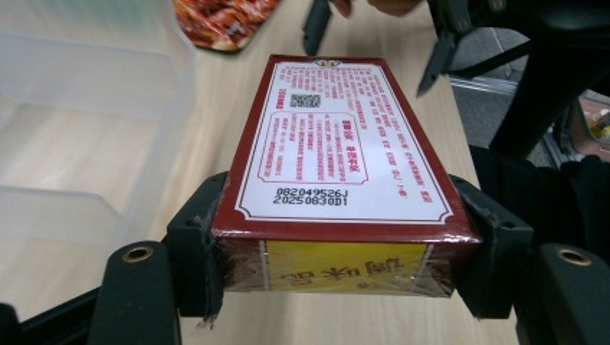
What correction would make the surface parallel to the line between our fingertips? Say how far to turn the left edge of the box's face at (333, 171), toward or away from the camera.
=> 0°.
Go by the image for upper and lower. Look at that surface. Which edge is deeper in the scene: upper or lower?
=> Upper.
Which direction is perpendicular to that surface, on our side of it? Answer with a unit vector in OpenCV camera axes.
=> (0.01, -0.74, -0.68)
